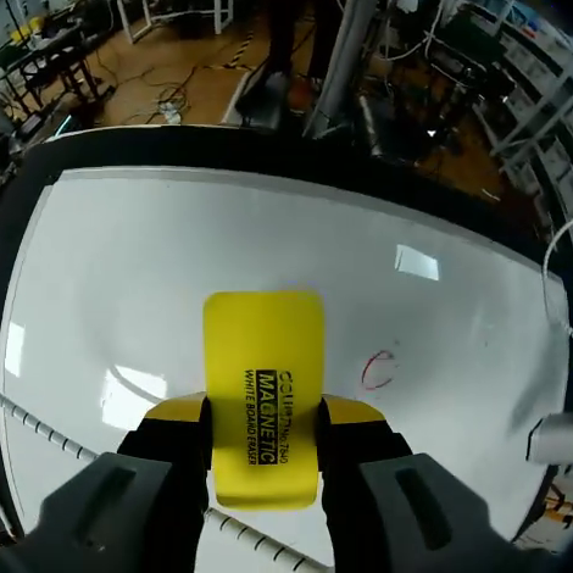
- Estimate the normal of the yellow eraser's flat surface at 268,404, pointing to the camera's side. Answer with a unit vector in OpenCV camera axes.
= x=0.09, y=-0.14, z=-0.99
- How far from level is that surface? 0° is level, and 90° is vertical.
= 7°
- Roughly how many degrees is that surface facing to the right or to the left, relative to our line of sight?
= 1° right
